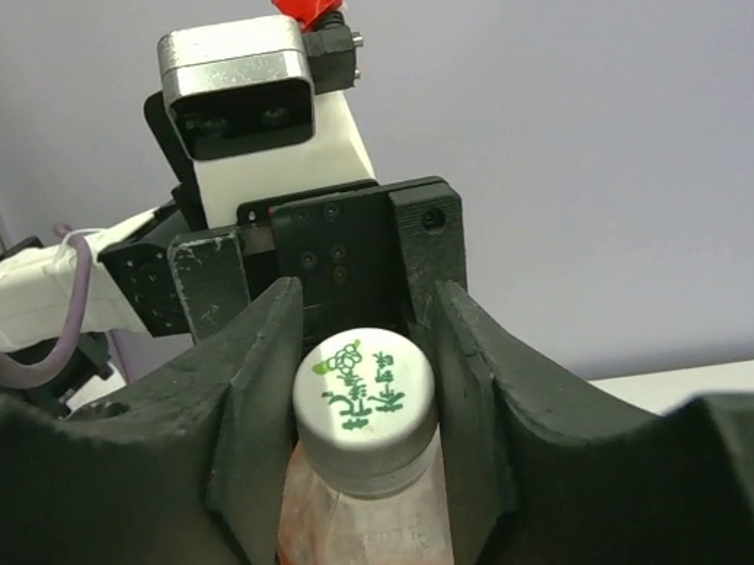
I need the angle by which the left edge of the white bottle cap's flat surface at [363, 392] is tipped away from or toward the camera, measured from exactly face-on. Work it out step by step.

Normal (right, down, forward): (-0.07, -0.63, -0.77)
Result: 6° away

